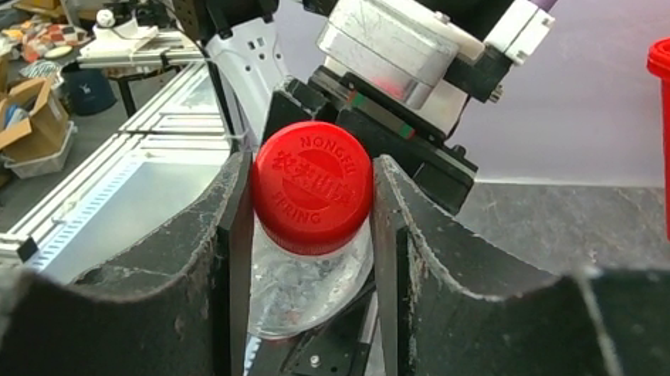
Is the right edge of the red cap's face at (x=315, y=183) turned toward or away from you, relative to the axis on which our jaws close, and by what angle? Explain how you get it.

Normal (right, down, forward): x=0.10, y=-0.20, z=-0.97
Line between the fingertips: x=1.00, y=-0.01, z=0.03
Result: away by 4°

